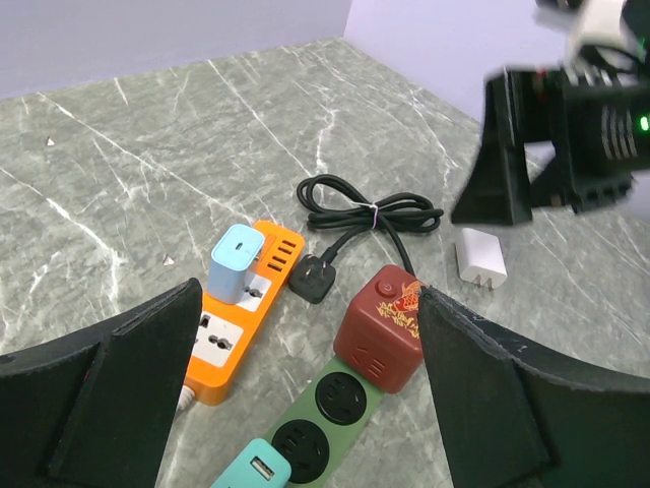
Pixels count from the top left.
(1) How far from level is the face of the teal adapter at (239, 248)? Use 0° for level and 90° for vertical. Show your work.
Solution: Normal (right, down, forward): x=0.26, y=-0.66, z=-0.70
Up: x=0.26, y=-0.66, z=-0.71
Result: 0 degrees.
